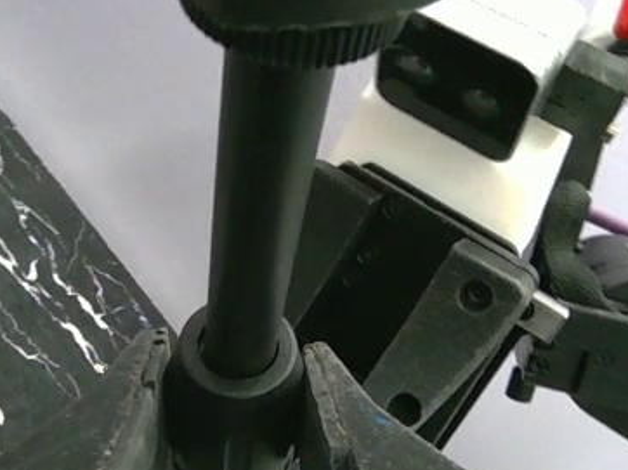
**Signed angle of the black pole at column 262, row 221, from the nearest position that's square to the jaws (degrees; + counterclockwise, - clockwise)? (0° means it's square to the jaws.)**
-5

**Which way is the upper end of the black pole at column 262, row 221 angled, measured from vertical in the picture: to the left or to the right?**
Right

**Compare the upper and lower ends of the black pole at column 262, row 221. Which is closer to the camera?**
Upper

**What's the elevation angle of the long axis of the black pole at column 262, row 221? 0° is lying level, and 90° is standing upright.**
43°

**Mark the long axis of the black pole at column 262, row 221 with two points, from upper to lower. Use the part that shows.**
column 286, row 59 and column 238, row 378

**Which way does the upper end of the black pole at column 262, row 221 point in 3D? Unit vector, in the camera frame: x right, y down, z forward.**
x=0.16, y=-0.69, z=-0.70

